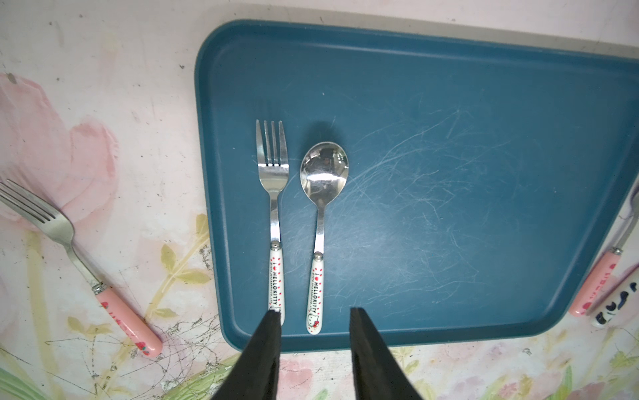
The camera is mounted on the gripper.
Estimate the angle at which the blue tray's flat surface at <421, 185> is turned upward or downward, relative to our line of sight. downward by 20 degrees
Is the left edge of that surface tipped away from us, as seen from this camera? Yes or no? no
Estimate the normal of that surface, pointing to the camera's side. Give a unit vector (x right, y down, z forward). x=0.10, y=0.35, z=-0.93
